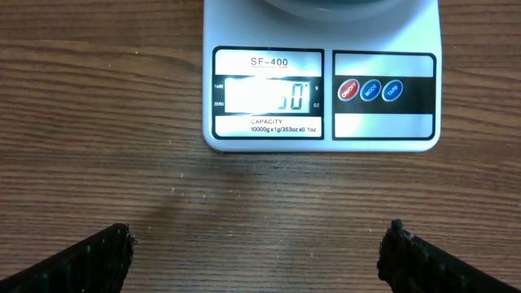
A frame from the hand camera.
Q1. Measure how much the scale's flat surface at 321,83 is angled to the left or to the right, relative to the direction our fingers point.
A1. 4° to the right

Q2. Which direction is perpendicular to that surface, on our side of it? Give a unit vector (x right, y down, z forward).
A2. x=0.06, y=0.00, z=-1.00

